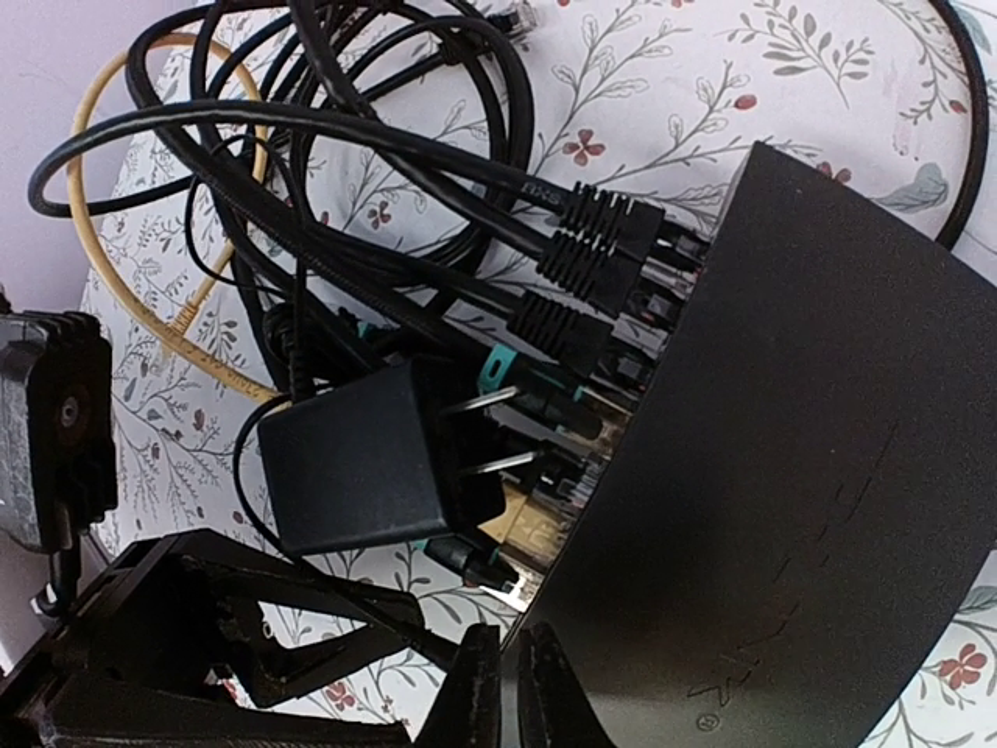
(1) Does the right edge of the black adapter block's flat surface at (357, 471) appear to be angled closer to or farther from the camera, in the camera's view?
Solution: closer
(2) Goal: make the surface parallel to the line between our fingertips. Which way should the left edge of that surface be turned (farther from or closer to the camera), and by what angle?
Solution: turn it 23 degrees closer to the camera
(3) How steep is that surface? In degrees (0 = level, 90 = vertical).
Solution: 5 degrees
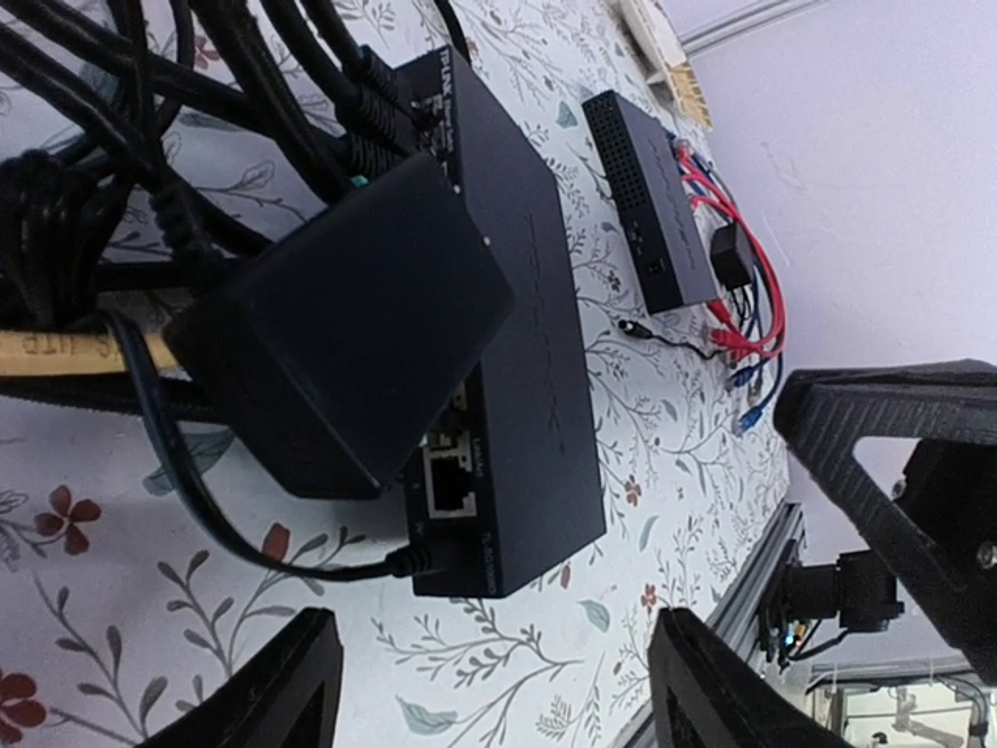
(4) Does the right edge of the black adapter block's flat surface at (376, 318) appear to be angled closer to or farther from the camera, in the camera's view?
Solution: farther
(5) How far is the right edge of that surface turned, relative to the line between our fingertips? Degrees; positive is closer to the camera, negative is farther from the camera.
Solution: -52
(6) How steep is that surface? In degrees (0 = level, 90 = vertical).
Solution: 3 degrees
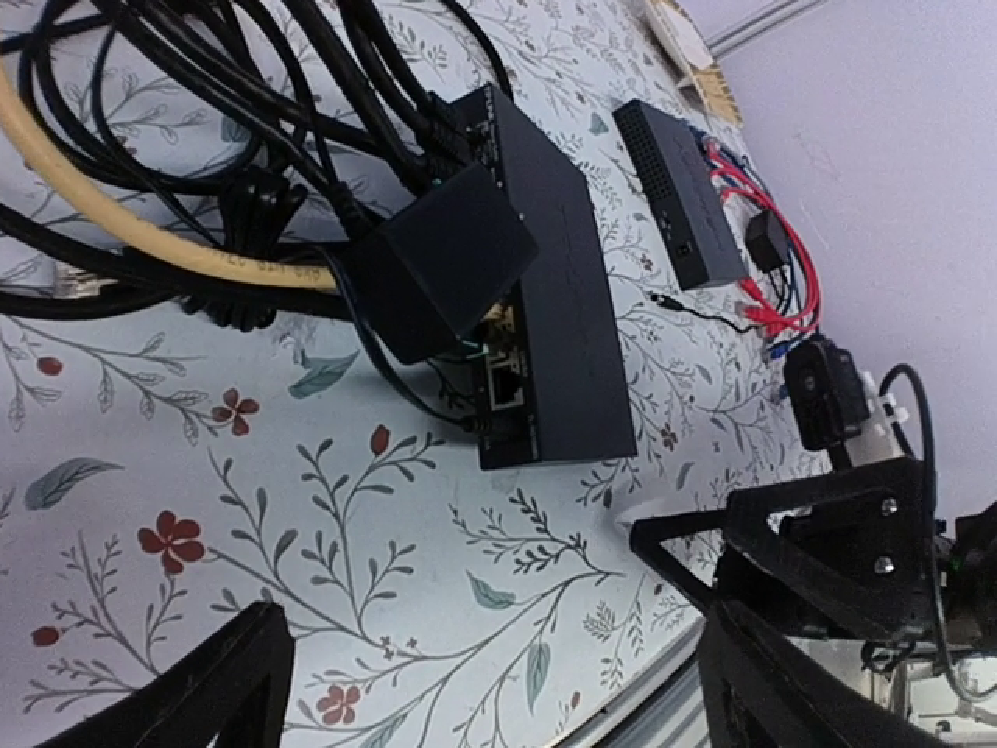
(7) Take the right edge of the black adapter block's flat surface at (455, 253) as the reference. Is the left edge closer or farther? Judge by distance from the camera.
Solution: closer
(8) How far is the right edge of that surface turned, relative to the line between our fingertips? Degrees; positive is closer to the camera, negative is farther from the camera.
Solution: -43
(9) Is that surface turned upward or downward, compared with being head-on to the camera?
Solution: up
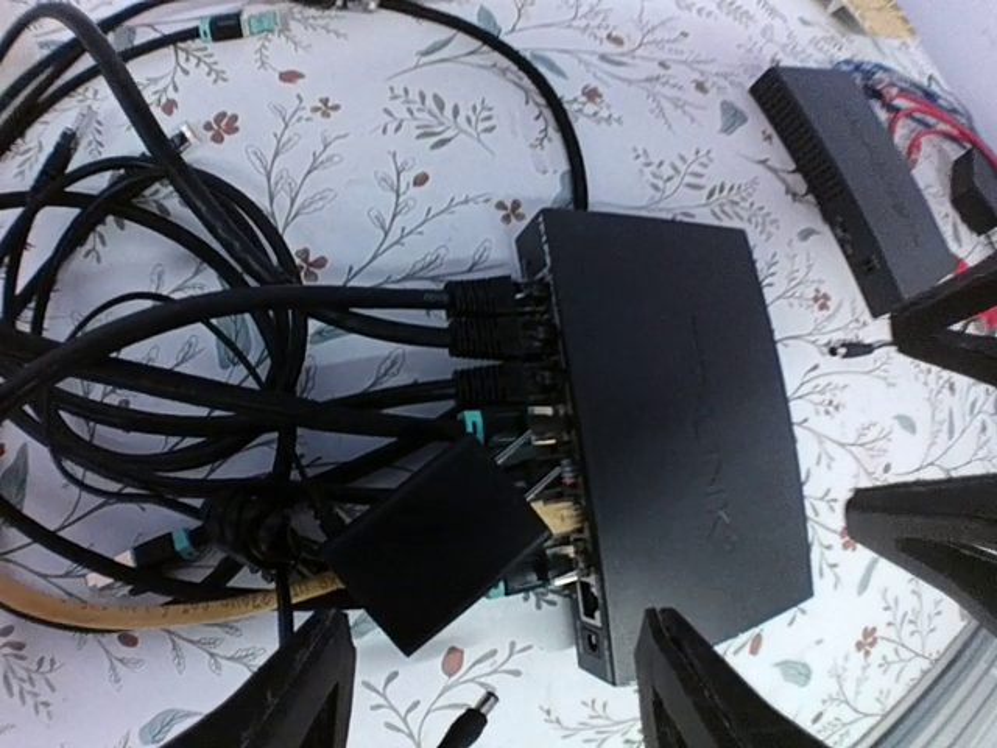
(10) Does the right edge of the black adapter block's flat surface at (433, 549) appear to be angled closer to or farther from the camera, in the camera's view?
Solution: farther
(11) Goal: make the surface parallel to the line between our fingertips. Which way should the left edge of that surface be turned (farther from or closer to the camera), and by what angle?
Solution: turn it 16 degrees farther from the camera
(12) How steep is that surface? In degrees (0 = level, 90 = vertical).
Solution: 3 degrees
